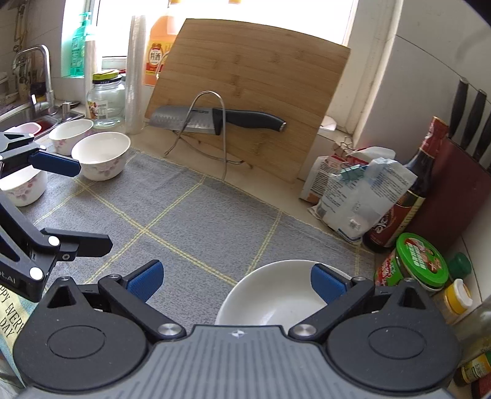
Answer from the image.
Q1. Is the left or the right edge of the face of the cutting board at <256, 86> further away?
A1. the left edge

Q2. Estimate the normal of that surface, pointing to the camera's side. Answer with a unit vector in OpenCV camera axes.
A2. [-0.38, 0.13, -0.92]

